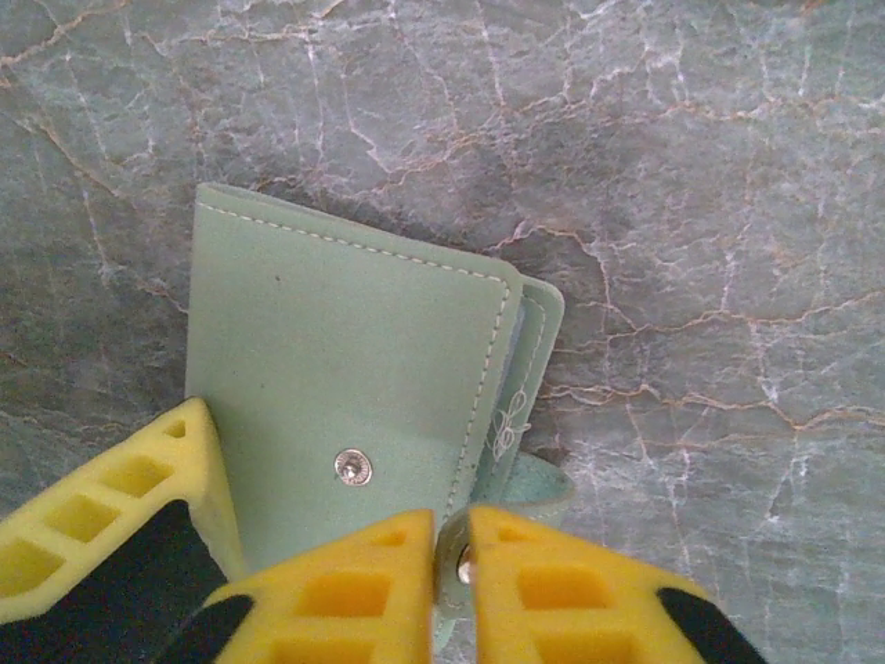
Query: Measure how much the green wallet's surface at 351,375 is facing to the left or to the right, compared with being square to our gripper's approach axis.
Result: 12 degrees to the left.
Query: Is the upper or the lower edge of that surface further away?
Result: The lower edge.
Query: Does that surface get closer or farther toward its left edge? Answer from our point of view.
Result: Farther.
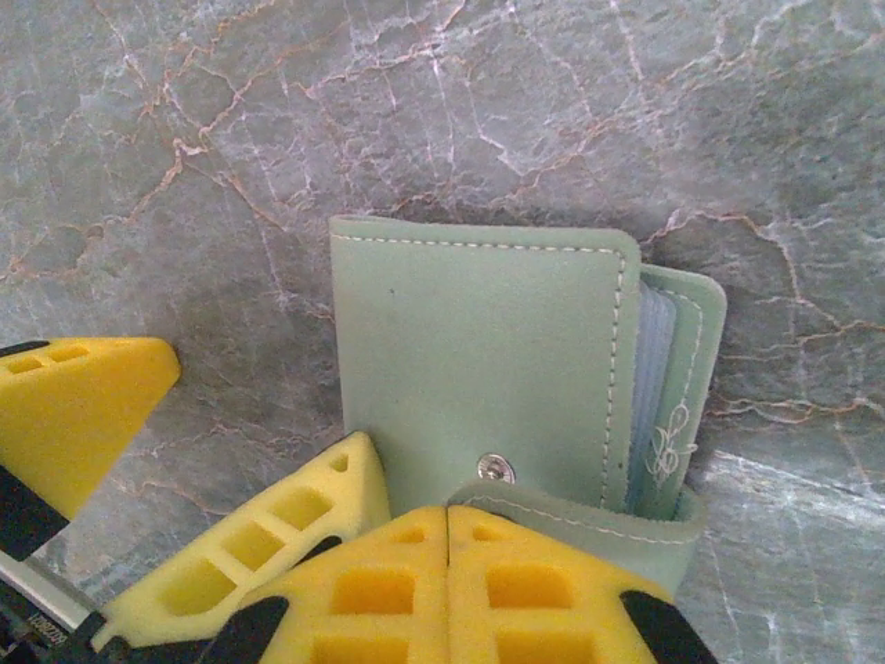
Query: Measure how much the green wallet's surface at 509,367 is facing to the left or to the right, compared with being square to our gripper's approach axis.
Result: 34 degrees to the left.
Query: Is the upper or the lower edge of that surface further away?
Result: The lower edge.
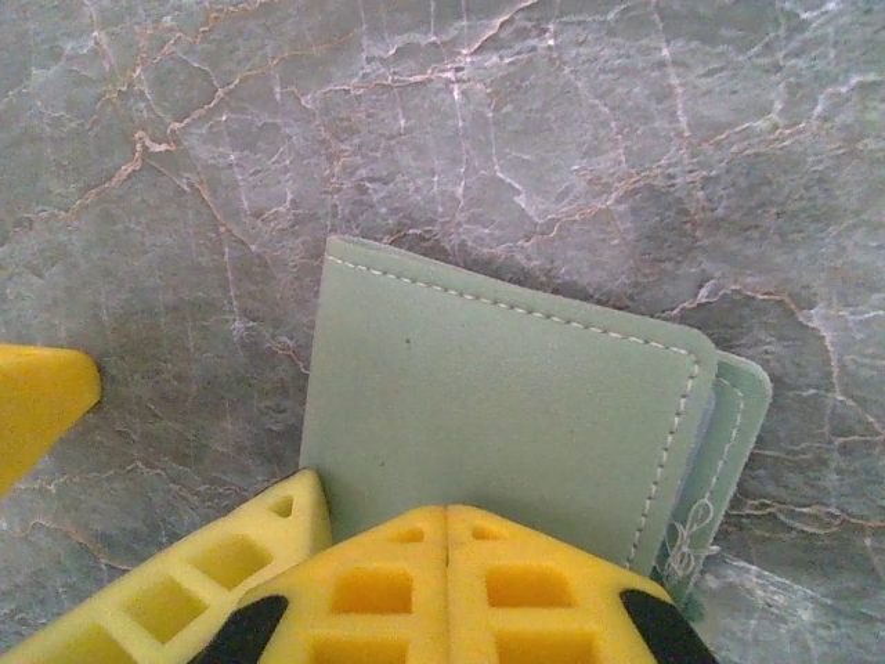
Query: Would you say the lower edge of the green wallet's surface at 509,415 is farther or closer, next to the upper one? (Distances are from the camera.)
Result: Farther.
